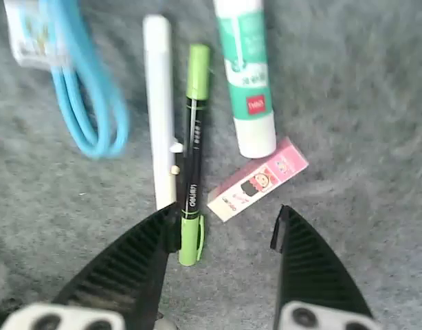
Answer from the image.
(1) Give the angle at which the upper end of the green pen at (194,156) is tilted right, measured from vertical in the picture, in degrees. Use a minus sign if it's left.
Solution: 3
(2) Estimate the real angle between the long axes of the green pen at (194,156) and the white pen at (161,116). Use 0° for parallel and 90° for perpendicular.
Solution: 5°
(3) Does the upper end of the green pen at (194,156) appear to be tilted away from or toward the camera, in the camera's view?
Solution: Toward
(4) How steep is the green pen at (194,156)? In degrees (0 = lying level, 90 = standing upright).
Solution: 1°
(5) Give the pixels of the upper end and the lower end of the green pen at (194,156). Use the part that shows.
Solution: (199,44) and (188,265)
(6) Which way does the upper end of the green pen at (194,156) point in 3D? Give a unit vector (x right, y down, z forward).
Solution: [0.07, -0.89, -0.44]
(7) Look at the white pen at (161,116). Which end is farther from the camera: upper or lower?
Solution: Lower
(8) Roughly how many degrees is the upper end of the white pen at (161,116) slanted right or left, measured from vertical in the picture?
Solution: 5° left
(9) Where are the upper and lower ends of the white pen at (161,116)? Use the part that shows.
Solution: (153,14) and (169,208)
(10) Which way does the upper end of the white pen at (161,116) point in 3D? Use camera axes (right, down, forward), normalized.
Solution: [-0.01, -0.90, -0.43]
